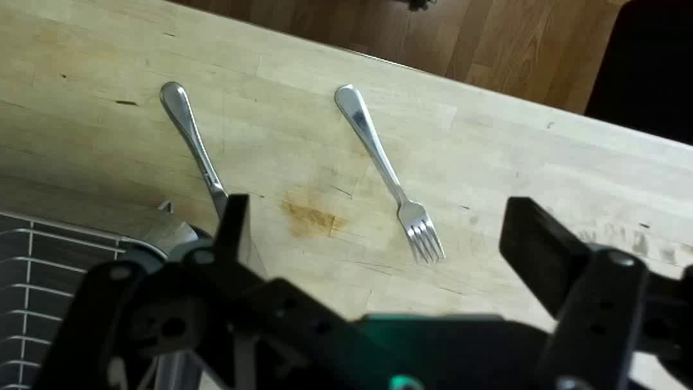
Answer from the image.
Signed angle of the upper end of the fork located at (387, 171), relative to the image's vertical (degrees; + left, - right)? 28
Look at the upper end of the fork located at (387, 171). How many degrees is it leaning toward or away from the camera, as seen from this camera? 18 deg toward the camera
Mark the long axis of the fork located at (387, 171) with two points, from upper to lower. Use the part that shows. (341, 85) and (436, 262)
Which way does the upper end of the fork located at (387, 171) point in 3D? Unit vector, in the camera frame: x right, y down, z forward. [-0.46, -0.83, -0.30]
